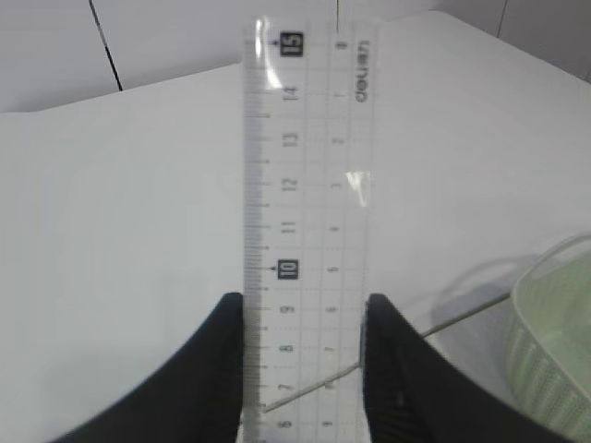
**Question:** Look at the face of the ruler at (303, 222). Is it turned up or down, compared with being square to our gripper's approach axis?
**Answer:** up

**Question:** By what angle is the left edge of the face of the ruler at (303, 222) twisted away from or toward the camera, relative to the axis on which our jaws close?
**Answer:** toward by 3°

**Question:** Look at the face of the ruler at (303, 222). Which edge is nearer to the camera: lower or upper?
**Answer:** upper

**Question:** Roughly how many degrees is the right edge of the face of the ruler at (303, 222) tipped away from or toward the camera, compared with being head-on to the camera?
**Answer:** away by 4°

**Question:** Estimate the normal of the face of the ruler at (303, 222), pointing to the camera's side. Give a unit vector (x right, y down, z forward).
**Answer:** x=0.05, y=0.21, z=-0.98

